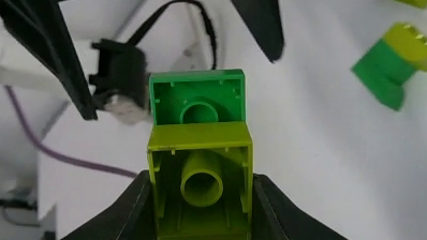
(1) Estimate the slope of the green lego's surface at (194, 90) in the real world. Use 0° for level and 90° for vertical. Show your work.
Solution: Normal (right, down, forward): (-0.02, 0.34, -0.94)
Up: (-0.75, -0.24, -0.61)
Result: 60 deg
